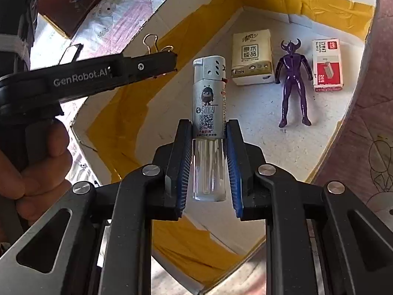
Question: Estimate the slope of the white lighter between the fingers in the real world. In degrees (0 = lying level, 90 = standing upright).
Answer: 16°.

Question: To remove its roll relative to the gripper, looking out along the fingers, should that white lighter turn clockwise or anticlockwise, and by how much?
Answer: Turn it anticlockwise by 1°.

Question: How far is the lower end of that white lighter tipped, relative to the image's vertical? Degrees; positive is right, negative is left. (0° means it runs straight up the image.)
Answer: -1

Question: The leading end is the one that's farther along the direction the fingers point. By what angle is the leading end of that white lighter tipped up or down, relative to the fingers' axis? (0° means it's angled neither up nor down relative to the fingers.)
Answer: Up by 58°.

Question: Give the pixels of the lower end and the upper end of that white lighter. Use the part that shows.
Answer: (207, 201) and (210, 55)

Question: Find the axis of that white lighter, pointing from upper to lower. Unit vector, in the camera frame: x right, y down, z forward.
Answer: [-0.03, 1.00, 0.06]

